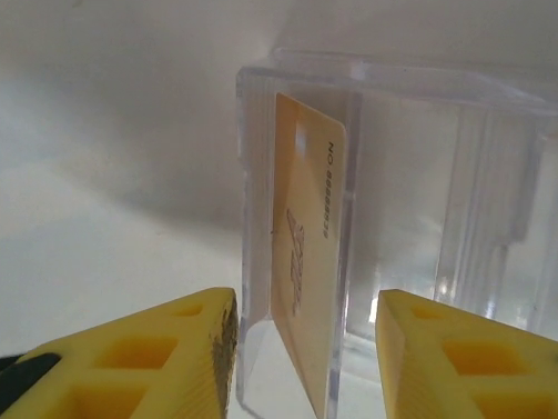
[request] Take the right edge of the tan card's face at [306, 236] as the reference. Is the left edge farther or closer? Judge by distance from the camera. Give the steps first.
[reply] Normal (right, down, forward): x=-0.95, y=0.09, z=-0.31
Result: Farther
